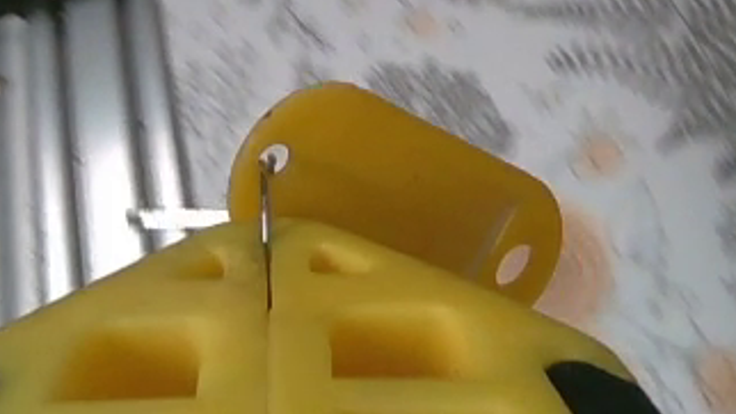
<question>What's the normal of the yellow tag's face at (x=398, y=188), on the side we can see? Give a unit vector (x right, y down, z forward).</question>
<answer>[0.48, 0.49, -0.73]</answer>
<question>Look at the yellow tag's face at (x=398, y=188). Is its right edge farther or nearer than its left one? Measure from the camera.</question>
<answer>Farther</answer>
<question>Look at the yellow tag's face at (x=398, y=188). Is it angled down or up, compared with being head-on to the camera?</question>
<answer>Down</answer>
